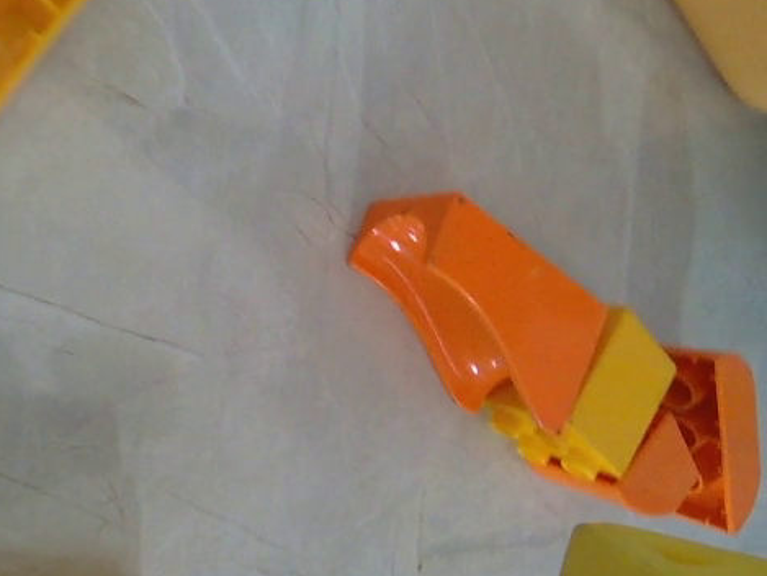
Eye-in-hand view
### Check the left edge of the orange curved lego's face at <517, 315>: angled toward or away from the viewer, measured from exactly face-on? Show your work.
Normal (right, down, forward): (0.61, 0.06, -0.79)
Result: toward

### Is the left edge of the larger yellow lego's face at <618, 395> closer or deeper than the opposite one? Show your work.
Normal (right, down, forward): (0.61, 0.04, -0.79)
Result: closer

